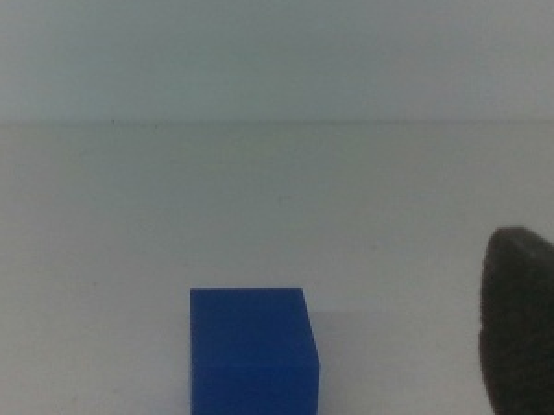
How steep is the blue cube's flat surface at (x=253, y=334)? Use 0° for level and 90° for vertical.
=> 2°
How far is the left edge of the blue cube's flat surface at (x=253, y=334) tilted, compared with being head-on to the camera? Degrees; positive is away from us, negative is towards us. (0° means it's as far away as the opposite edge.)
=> -3
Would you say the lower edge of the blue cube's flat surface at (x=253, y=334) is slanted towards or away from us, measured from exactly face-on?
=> Towards
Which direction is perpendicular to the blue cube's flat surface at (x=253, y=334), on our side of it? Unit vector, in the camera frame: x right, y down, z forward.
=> [0.04, -0.84, -0.54]
